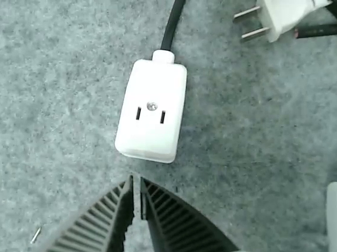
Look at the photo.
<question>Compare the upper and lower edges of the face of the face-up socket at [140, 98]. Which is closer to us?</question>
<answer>the lower edge</answer>
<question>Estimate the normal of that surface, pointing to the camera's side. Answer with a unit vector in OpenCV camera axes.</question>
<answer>(-0.03, -0.26, -0.96)</answer>
